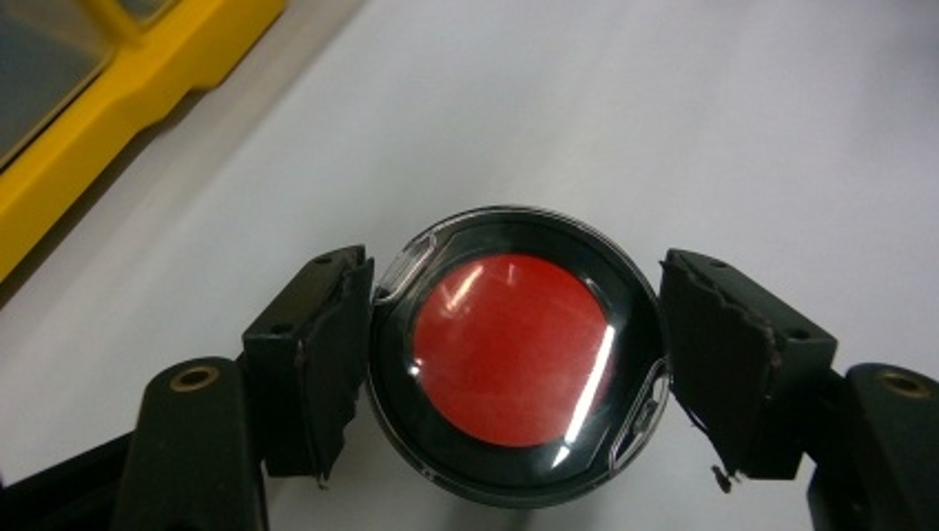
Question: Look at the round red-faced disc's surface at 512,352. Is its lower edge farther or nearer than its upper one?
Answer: nearer

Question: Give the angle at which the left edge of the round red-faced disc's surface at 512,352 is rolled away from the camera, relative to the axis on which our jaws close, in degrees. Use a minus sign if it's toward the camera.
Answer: -2

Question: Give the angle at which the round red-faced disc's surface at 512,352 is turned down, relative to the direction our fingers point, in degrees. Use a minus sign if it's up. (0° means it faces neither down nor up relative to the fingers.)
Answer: -44

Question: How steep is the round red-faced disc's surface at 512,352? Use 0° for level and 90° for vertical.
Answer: 4 degrees

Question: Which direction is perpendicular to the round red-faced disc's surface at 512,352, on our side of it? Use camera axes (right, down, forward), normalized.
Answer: x=0.04, y=-0.44, z=-0.90

